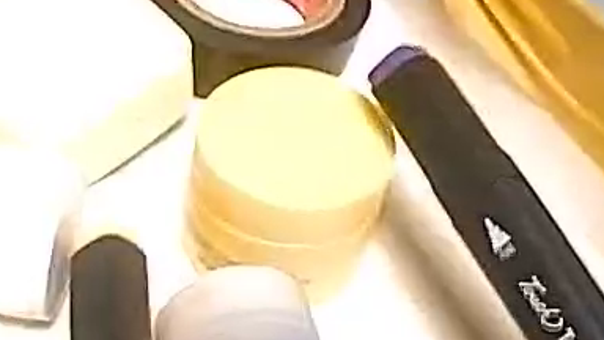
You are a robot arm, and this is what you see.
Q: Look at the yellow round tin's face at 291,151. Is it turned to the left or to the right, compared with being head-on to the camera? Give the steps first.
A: Normal (right, down, forward): (0.20, -0.67, -0.72)
Result: to the right
